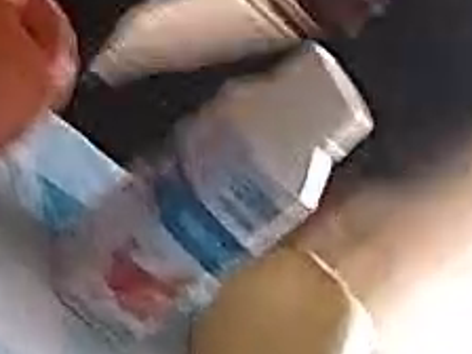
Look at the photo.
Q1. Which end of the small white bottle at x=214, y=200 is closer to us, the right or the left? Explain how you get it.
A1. Ends: right x=347, y=76; left x=73, y=315
Axis, left to right (right, down, forward): (0.77, -0.62, -0.18)
Result: The right end.

